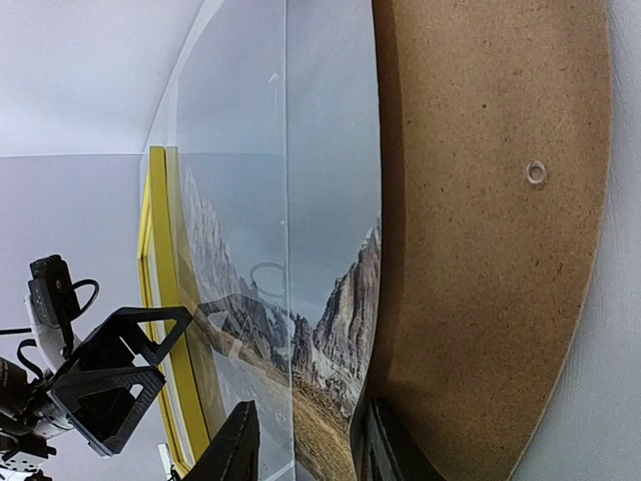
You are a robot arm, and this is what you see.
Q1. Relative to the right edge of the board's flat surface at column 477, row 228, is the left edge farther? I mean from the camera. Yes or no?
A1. yes

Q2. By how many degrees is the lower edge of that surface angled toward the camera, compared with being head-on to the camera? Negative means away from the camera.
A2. -2

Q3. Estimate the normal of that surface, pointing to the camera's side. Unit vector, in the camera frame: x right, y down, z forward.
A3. x=-0.82, y=0.05, z=-0.58

